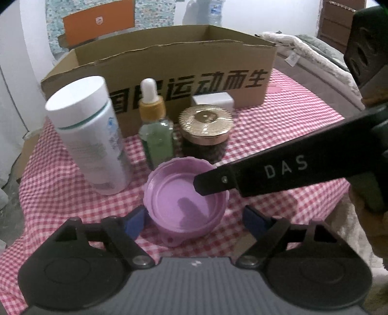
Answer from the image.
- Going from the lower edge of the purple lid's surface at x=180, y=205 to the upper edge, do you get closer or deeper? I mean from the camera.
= deeper
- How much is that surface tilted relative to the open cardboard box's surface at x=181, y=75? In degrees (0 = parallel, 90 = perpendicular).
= 86 degrees
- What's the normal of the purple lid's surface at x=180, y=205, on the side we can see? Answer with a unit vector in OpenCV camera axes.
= x=0.03, y=-0.59, z=-0.81
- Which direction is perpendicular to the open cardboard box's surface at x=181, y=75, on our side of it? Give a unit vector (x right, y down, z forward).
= x=0.39, y=0.71, z=-0.59
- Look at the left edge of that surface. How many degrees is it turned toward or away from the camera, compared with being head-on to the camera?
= toward the camera by 21 degrees
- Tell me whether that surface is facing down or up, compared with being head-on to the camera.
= down
